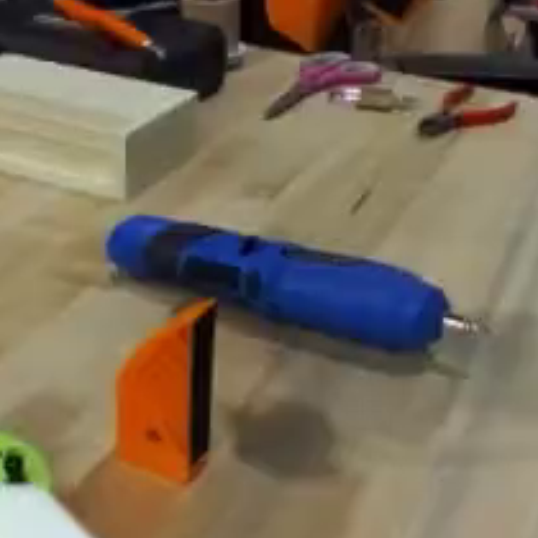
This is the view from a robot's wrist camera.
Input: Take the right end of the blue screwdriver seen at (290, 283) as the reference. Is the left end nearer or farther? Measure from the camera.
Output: farther
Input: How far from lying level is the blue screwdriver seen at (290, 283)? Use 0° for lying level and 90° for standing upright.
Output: 1°
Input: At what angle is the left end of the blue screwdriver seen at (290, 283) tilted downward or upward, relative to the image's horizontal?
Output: up by 15°
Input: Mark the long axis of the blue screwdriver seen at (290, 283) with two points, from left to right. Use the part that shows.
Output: (109, 233) and (476, 334)
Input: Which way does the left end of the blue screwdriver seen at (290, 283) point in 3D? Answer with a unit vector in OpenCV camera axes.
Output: (-0.90, -0.25, 0.37)
